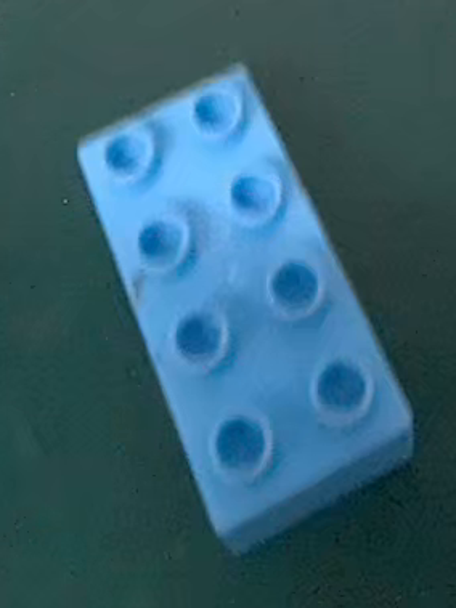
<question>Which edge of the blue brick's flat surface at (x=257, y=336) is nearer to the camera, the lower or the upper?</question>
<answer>Lower</answer>
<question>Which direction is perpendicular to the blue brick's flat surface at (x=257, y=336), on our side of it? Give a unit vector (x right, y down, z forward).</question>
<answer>(-0.13, -0.31, -0.94)</answer>
